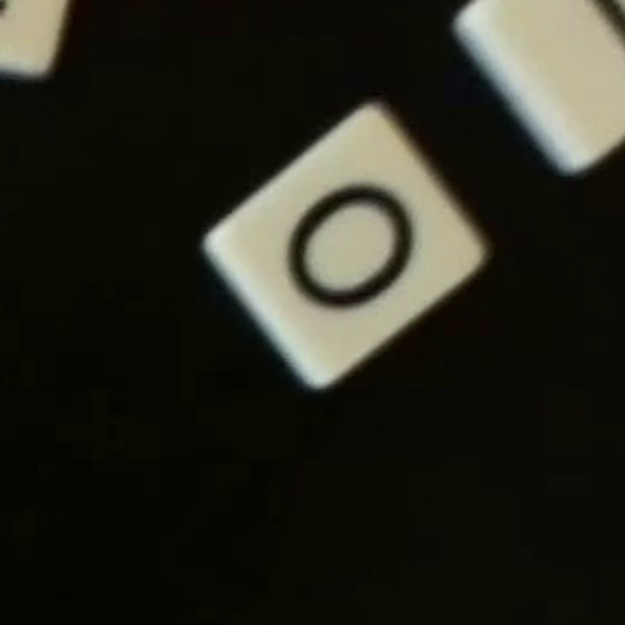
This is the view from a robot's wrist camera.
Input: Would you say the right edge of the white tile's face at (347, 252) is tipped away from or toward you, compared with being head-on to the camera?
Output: Away.
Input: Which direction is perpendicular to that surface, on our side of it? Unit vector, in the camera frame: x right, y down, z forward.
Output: x=0.27, y=-0.04, z=-0.96
